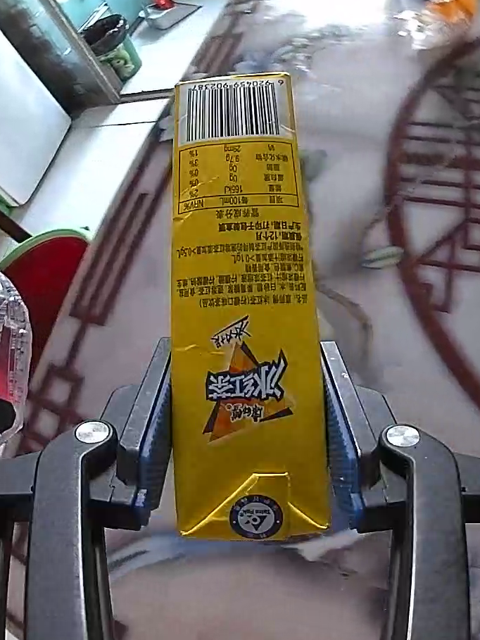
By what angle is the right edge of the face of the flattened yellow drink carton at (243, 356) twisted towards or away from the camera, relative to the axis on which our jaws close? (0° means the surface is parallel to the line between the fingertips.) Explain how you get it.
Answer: Normal (right, down, forward): x=-0.05, y=-0.14, z=-0.99
Line between the fingertips: x=1.00, y=0.00, z=0.00
Result: 3 deg towards
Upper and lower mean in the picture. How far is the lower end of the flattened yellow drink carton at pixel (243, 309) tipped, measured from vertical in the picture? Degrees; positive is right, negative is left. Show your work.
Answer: Ends: lower (253, 542); upper (234, 73)
Result: 2
